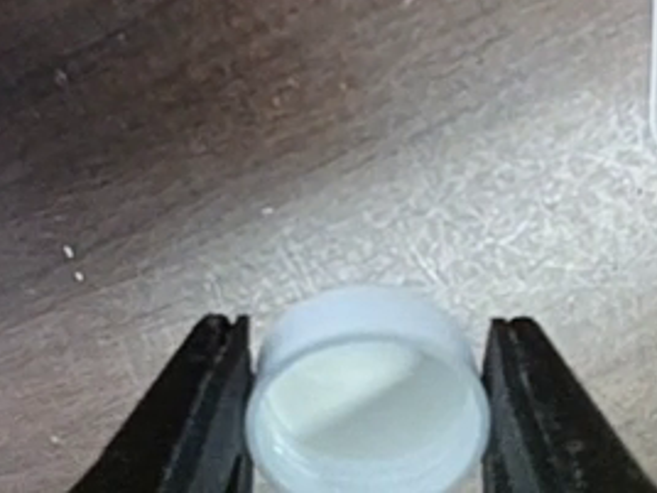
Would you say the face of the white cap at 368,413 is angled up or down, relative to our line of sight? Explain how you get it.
Normal (right, down, forward): (-0.05, 0.29, -0.96)
Result: Down.
